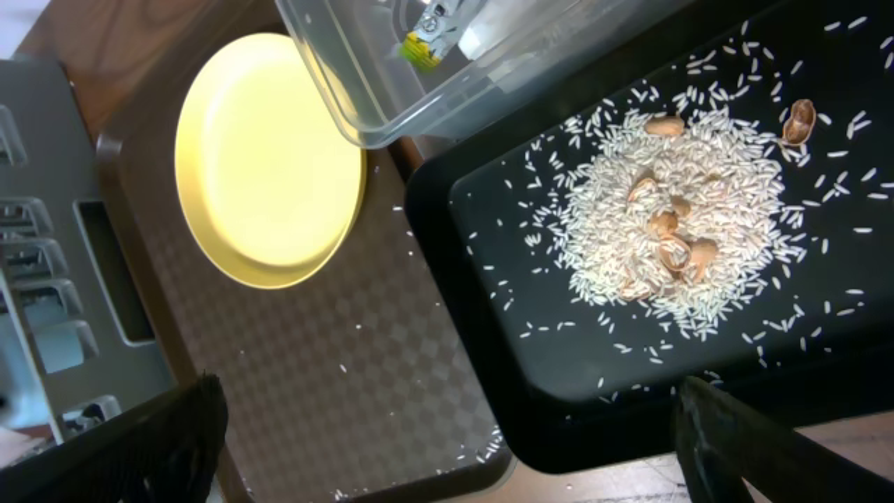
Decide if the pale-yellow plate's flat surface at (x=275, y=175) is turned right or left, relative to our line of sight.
Left.
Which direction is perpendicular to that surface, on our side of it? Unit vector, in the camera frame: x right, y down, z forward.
[-0.39, 0.11, -0.91]
